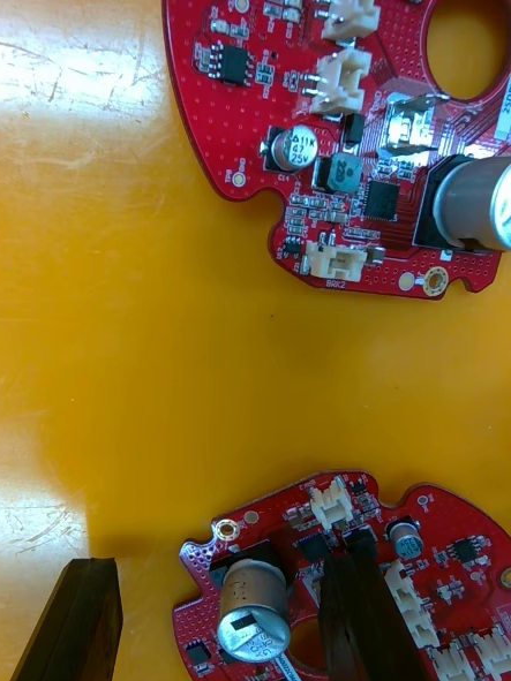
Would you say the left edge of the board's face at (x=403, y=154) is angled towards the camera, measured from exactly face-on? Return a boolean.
True
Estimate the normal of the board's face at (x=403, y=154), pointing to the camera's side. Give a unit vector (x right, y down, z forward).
[0.32, 0.26, -0.91]
